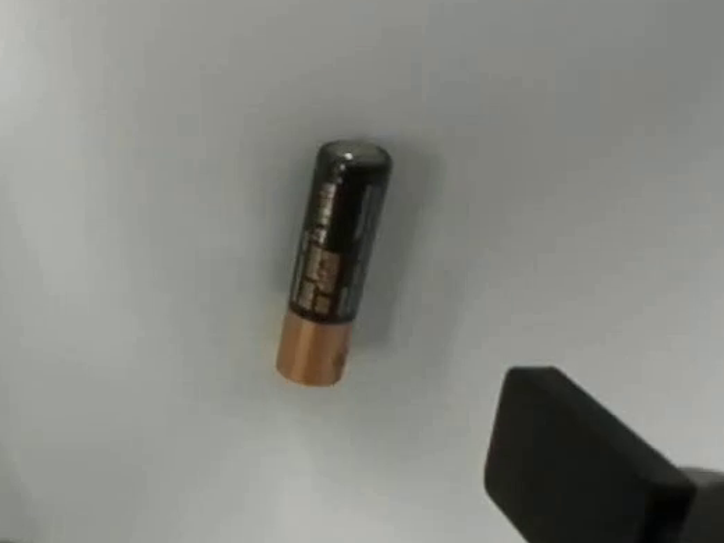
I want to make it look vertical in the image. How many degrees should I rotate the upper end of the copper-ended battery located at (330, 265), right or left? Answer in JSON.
{"turn": "left", "degrees": 14}
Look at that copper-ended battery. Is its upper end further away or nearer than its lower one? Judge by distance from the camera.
nearer
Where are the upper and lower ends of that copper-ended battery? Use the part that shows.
(360, 141) and (301, 384)
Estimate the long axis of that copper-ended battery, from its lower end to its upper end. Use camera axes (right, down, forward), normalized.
[0.21, -0.90, -0.37]
